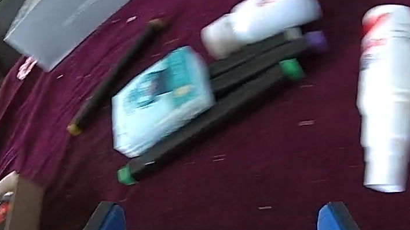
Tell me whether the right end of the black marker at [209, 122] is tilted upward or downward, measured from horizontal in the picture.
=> Up.
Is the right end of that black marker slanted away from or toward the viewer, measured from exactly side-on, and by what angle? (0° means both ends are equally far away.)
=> Toward by 20°.
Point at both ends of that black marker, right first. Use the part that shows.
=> [298, 62] and [120, 182]
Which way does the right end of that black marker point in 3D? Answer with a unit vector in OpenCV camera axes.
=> x=0.78, y=-0.54, z=-0.31
